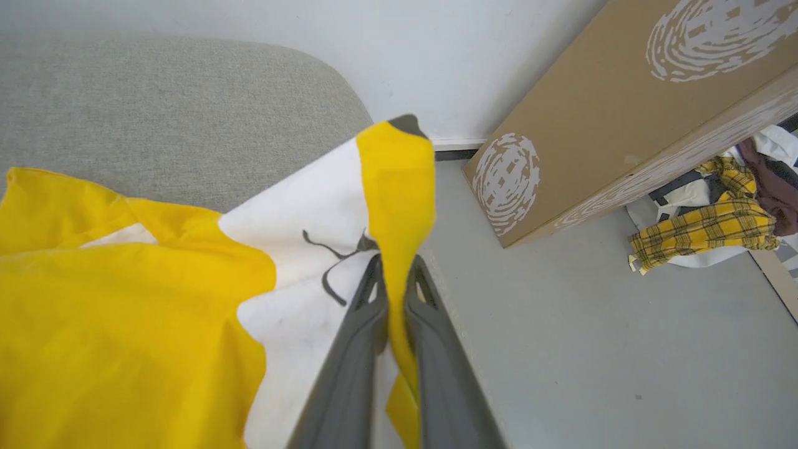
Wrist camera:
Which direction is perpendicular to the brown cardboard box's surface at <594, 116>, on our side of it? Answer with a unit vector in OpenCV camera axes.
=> x=-0.84, y=0.18, z=-0.51
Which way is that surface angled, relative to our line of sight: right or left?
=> Left
